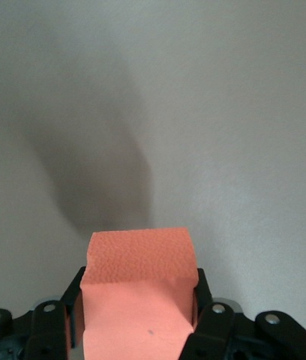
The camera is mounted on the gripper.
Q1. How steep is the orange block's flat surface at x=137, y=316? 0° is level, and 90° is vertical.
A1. 4 degrees.

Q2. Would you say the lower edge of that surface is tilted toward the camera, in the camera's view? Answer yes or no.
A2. No.

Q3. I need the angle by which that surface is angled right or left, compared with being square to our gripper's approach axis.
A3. Right by 2 degrees.

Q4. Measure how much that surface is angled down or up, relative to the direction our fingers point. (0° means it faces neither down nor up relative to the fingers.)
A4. Down by 9 degrees.

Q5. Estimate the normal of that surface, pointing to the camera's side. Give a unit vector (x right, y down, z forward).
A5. (0.01, 0.24, -0.97)

